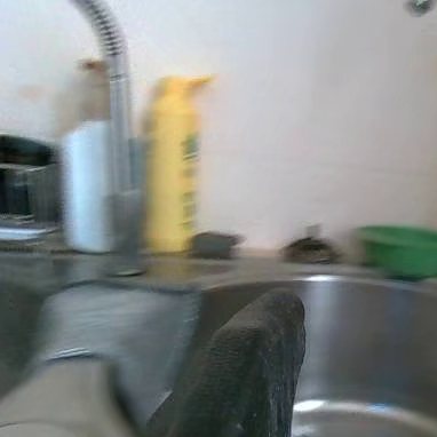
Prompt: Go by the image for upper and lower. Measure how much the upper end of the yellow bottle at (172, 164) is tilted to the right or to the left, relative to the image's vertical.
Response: 1 deg to the right

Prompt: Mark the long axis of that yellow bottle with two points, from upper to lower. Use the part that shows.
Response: (175, 67) and (170, 255)

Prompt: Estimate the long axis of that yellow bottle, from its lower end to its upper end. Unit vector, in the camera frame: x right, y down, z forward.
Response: x=0.05, y=-0.99, z=-0.12

